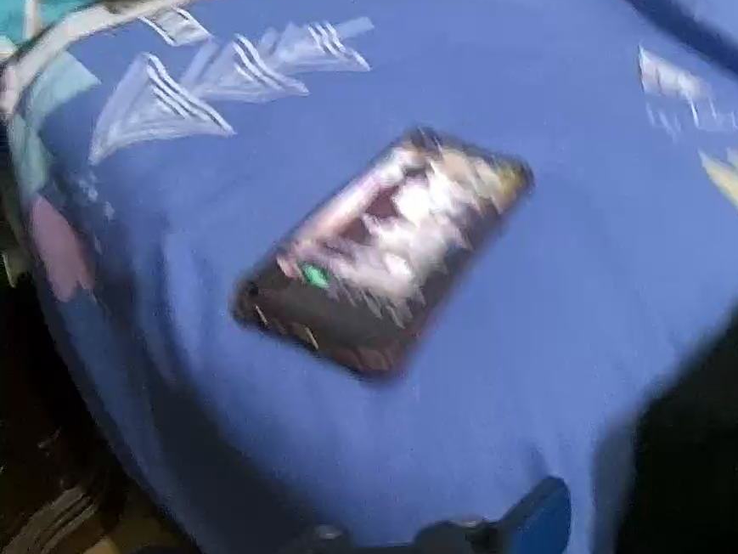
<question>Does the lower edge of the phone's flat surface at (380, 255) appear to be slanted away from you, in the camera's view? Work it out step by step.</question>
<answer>Normal (right, down, forward): [0.09, -0.73, -0.68]
Result: no</answer>
